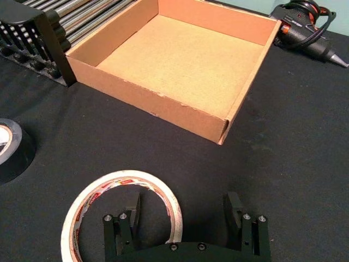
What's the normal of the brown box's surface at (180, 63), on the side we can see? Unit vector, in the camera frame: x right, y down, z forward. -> (0.00, -0.58, -0.82)
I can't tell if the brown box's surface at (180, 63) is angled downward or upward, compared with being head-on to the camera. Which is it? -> upward
